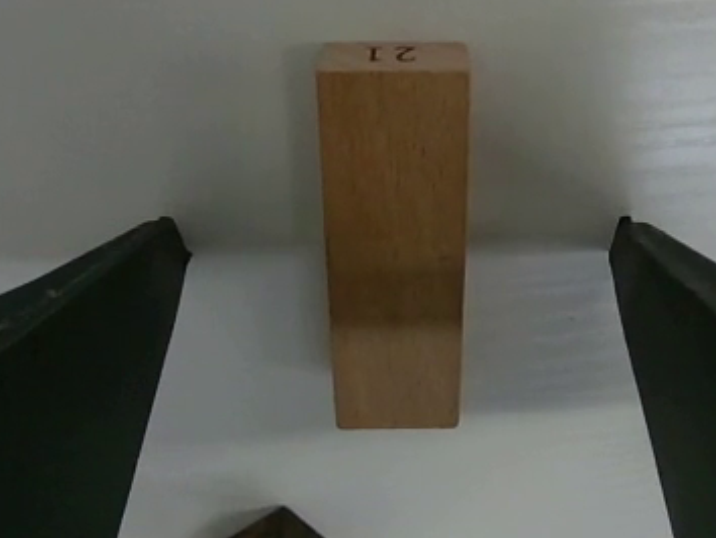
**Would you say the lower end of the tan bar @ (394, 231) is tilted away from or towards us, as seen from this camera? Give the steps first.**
Ends: lower (399, 428); upper (389, 43)
Axis, upper to lower (right, down, forward): (0.05, 0.83, 0.56)
Result: Away from us

